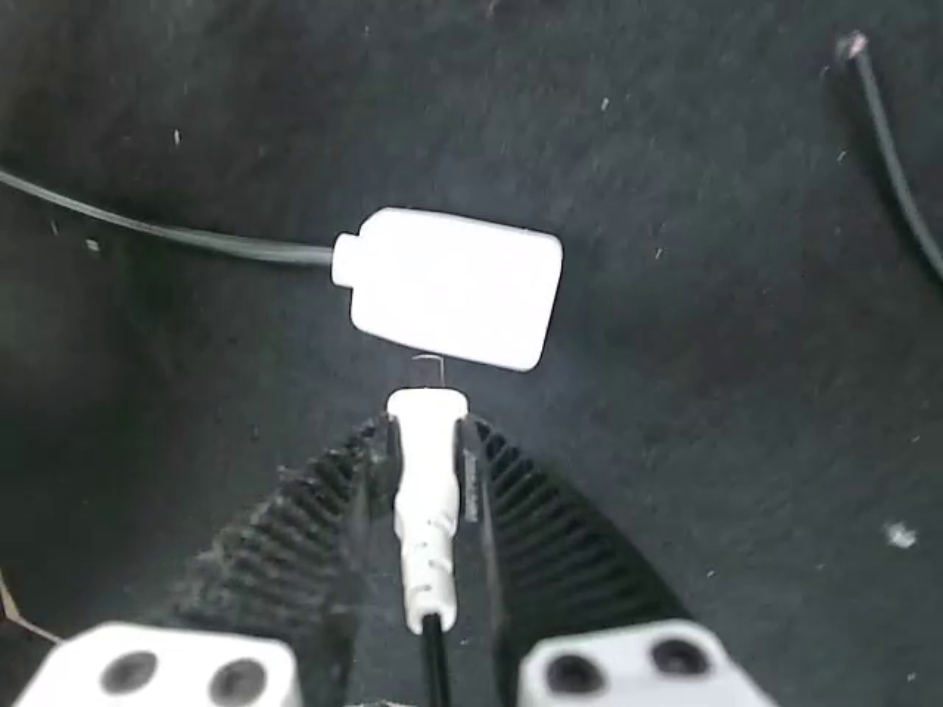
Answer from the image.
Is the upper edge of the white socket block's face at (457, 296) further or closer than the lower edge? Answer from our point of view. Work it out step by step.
Normal (right, down, forward): (-0.10, 0.37, -0.92)
Result: closer

